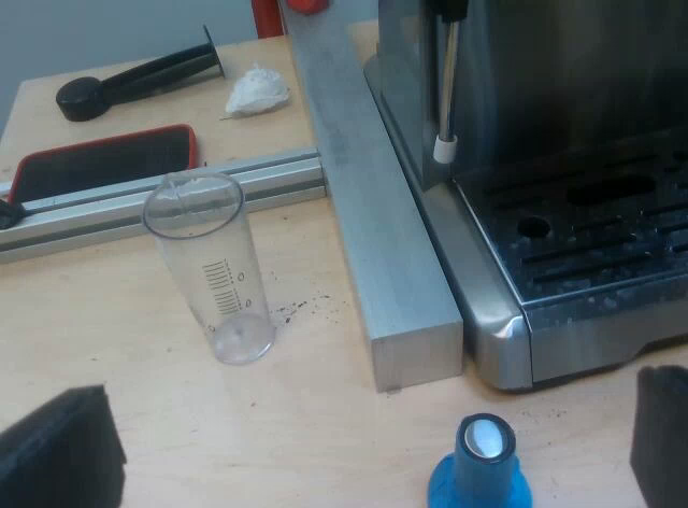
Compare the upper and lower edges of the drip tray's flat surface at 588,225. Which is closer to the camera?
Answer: Lower
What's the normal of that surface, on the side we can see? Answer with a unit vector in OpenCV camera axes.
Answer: x=-0.09, y=-0.70, z=-0.71
